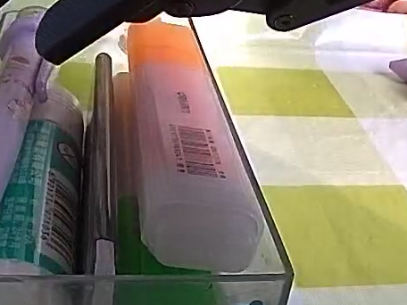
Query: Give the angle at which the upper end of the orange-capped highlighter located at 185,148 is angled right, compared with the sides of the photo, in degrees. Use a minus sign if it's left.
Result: -13
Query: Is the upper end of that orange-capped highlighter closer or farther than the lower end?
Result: farther
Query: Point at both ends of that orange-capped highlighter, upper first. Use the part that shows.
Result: 154,19 and 214,277
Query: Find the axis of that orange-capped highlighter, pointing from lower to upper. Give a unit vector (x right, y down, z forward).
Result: [-0.14, -0.50, 0.85]
